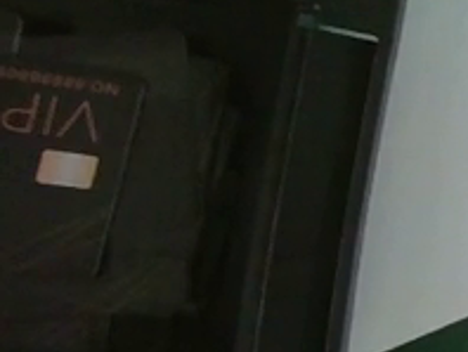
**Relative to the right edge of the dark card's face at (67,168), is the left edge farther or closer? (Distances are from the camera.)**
Farther.

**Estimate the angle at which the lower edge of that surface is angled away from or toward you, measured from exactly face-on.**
Away by 1 degree.

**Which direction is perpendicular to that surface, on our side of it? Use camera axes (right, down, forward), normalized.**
(-0.26, 0.02, -0.97)

